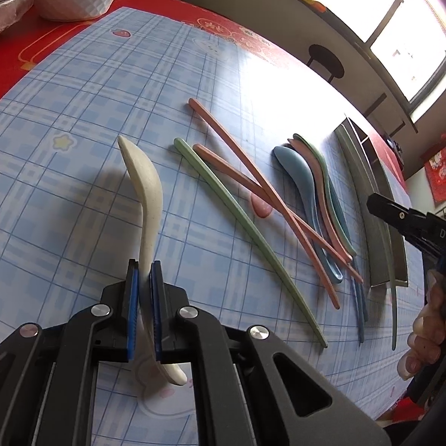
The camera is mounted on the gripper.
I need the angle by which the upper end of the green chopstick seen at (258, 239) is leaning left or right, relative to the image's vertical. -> 36 degrees left
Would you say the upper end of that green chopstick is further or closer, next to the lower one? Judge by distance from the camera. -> closer
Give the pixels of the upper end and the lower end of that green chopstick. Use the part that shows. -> (175, 138) and (327, 347)
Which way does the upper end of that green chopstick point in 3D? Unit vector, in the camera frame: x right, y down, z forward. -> x=-0.63, y=-0.78, z=-0.07
